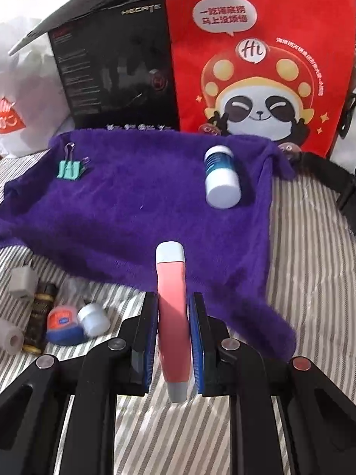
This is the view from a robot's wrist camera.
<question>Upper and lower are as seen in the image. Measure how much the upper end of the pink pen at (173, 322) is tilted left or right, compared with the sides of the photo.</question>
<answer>3° left</answer>
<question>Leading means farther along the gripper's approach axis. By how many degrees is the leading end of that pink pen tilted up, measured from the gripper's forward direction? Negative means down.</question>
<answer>51</answer>
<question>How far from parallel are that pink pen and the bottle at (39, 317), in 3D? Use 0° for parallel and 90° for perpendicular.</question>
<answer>12°</answer>
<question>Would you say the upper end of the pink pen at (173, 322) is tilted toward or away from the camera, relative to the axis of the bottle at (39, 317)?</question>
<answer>toward the camera</answer>
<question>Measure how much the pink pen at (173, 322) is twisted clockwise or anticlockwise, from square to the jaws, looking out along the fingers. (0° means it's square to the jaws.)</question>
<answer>4° anticlockwise</answer>
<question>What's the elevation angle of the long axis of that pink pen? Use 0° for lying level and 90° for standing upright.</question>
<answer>12°</answer>
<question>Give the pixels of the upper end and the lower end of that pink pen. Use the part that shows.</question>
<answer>(169, 241) and (177, 402)</answer>
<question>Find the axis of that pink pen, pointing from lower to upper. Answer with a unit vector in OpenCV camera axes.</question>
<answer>[-0.06, -0.91, 0.42]</answer>
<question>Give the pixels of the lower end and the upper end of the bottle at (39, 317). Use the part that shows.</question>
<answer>(32, 353) and (48, 282)</answer>
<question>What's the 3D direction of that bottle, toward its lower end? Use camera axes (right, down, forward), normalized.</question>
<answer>[-0.02, 0.81, -0.59]</answer>
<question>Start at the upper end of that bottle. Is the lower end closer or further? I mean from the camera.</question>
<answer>closer</answer>
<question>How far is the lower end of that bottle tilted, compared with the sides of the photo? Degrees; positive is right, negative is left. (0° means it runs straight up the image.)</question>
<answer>-13</answer>
